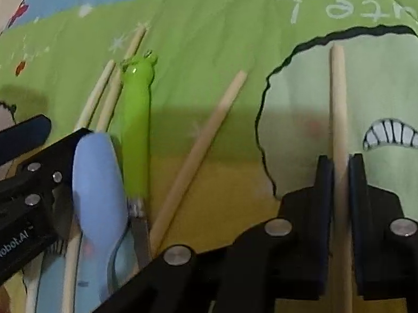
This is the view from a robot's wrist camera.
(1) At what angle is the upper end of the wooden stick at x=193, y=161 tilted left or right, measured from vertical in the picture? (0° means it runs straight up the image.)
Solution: Right by 28°.
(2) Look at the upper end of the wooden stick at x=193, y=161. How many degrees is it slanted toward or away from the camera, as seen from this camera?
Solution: Away by 7°.
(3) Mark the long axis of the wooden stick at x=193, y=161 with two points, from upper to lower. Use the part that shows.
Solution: x=244, y=72 and x=148, y=252
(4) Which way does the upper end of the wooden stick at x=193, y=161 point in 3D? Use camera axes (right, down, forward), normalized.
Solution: (0.48, -0.87, 0.14)
